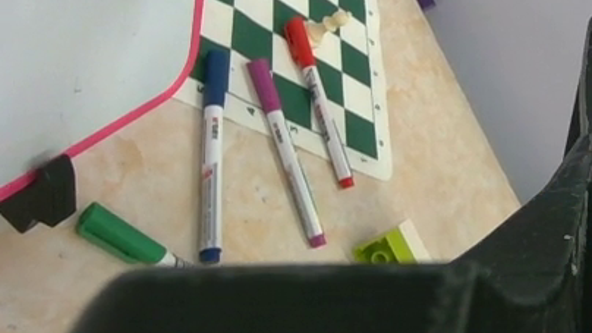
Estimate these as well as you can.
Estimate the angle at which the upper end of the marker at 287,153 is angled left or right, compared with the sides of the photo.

left by 19°

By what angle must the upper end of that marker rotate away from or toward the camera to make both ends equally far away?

turn it toward the camera by 11°

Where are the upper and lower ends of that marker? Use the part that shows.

255,59 and 319,246

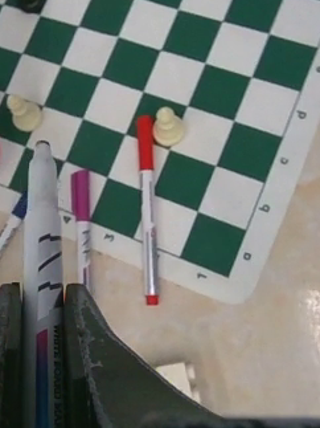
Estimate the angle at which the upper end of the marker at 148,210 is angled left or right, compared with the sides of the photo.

left by 2°

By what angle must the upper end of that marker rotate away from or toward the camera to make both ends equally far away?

turn it toward the camera by 9°

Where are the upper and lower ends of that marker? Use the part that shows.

144,115 and 151,305

